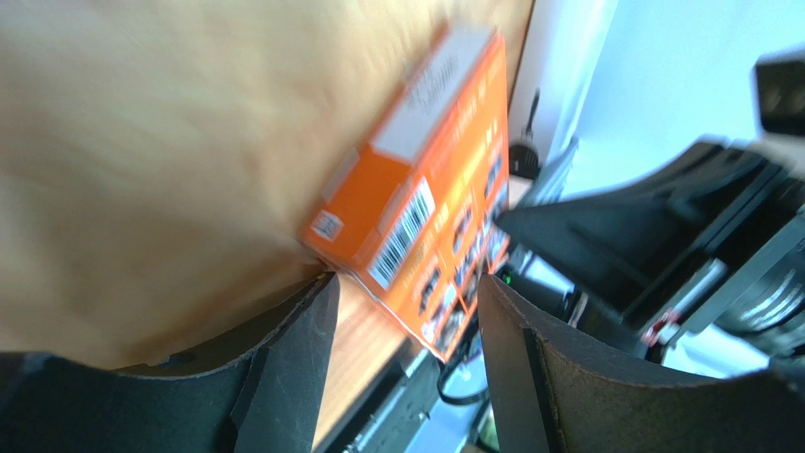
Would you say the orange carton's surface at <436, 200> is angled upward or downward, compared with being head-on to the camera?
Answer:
down
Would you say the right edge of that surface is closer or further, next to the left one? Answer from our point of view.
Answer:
further
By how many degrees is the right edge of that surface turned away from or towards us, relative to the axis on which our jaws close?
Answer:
56° away
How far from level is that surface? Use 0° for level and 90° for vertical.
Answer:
2°
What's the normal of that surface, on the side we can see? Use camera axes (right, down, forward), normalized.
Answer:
x=0.82, y=0.35, z=-0.45
